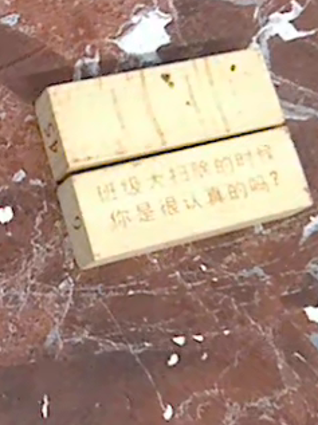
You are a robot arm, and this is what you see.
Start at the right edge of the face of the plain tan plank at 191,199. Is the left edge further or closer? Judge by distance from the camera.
closer
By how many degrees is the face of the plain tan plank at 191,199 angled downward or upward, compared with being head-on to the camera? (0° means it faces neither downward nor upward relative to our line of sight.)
18 degrees up
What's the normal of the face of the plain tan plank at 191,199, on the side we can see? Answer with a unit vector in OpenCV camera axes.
(0.41, -0.26, -0.88)
